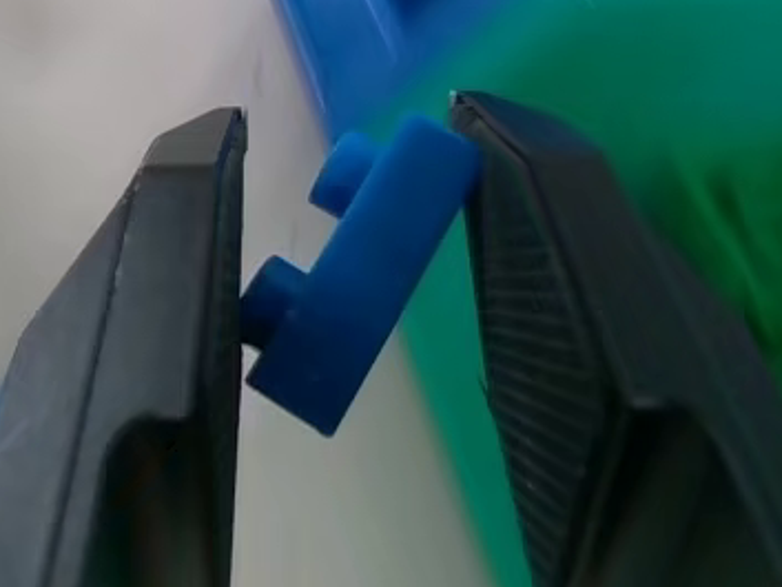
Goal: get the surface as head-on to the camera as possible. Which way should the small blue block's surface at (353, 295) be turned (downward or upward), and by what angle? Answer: turn it up by 7°
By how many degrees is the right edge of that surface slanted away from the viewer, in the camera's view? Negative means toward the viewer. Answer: 10
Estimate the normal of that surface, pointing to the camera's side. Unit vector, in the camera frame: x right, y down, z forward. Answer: [0.21, 0.12, -0.97]
